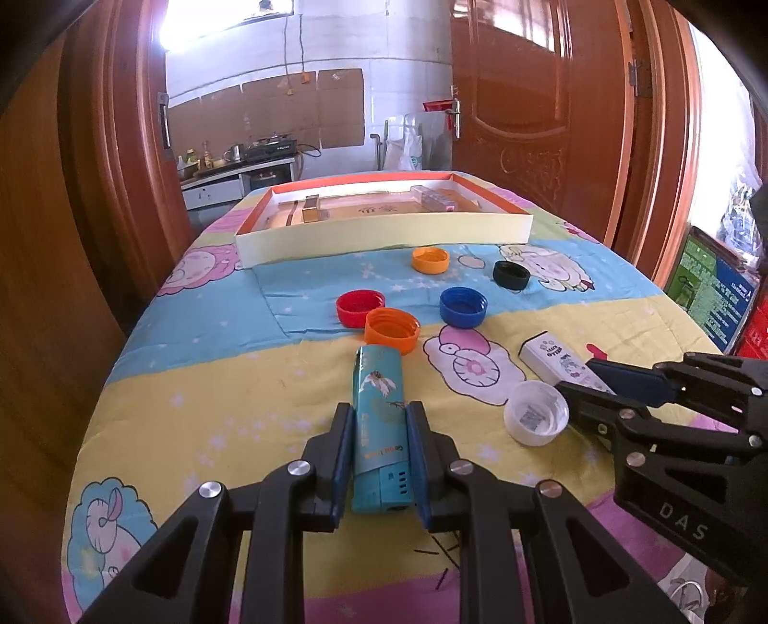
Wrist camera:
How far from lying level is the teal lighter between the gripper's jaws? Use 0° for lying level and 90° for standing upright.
3 degrees
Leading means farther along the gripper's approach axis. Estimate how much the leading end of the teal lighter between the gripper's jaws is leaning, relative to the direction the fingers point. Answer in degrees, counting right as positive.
-2
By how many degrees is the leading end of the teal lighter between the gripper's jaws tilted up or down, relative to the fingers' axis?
28 degrees up
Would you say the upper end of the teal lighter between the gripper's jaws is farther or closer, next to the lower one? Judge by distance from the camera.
Farther
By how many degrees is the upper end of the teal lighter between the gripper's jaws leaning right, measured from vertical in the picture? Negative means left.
-2
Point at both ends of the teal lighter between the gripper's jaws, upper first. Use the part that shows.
x=377, y=344 and x=383, y=512
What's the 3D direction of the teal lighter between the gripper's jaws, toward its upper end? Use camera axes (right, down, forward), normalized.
x=-0.04, y=-0.63, z=0.78
